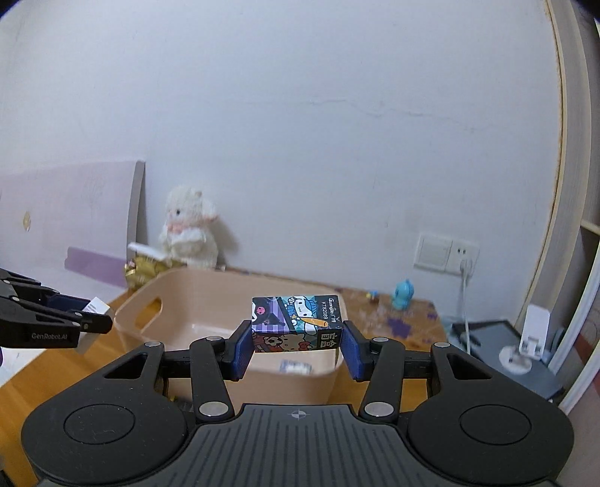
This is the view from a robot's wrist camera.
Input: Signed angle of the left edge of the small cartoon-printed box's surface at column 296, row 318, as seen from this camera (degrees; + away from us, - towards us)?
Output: -4
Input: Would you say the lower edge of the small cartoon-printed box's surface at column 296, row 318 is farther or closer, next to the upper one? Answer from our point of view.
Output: Closer.
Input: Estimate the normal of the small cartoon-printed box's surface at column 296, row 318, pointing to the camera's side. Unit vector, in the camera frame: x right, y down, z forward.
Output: [0.07, -0.73, -0.68]
